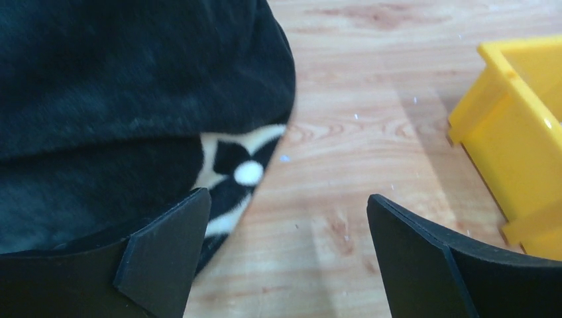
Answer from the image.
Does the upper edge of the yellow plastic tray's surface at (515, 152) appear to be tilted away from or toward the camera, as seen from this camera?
toward

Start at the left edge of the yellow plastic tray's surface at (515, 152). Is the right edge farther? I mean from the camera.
no

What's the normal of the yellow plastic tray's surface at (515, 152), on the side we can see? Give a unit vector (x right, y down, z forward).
[-0.98, 0.21, 0.04]

